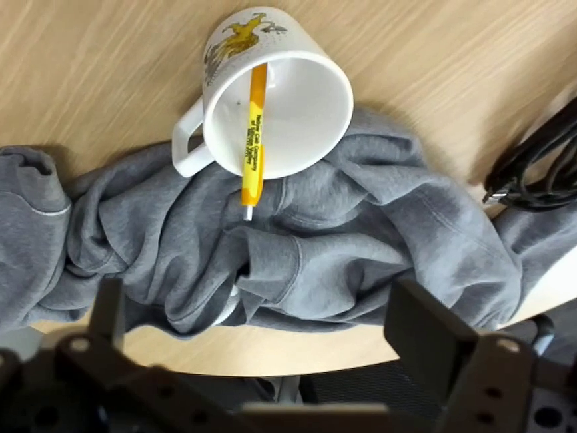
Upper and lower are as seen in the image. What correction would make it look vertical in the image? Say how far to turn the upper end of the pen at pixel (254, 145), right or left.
Turn it 3° left
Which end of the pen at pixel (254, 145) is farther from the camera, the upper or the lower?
The upper end
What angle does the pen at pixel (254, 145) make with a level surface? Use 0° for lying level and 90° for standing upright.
51°
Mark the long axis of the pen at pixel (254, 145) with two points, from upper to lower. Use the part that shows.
(258, 63) and (250, 221)
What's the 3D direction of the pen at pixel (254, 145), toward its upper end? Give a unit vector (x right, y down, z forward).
[0.04, -0.99, 0.14]
